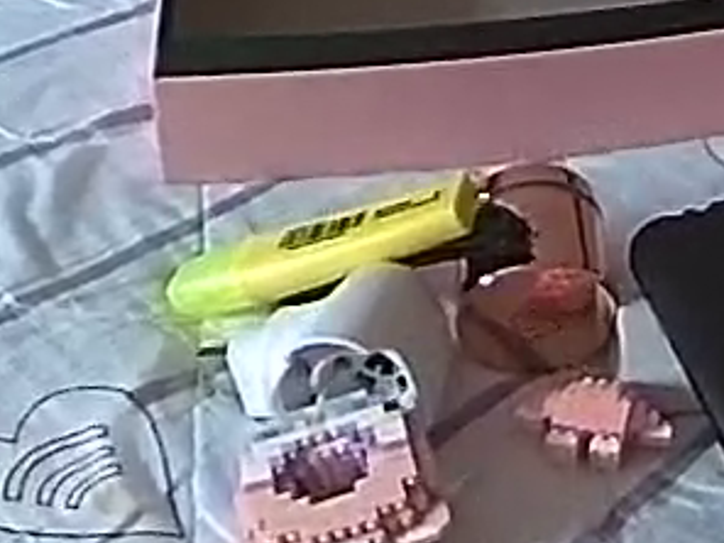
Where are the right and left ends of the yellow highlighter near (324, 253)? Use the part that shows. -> (483, 196) and (162, 303)
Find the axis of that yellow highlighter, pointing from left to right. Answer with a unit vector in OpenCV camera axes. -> (0.84, -0.29, -0.46)
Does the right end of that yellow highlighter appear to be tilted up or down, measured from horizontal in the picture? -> Up.
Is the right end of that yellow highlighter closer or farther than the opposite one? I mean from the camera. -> Closer.
